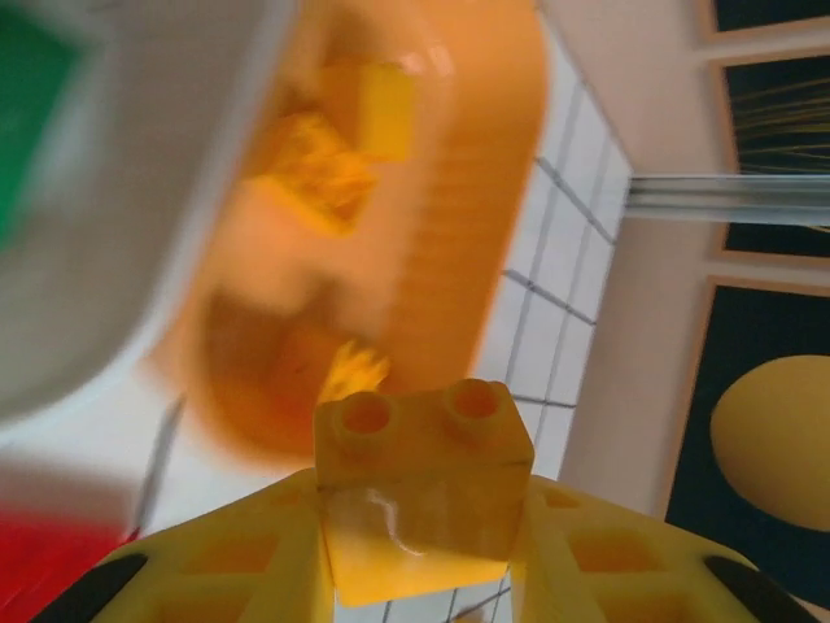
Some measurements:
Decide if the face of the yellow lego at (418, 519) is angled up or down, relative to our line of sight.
down

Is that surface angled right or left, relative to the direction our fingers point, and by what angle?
right by 8°

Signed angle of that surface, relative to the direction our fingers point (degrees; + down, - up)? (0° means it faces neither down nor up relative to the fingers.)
3

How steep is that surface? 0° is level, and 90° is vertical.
45°

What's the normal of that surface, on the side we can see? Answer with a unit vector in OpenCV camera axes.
[0.13, 0.48, -0.87]

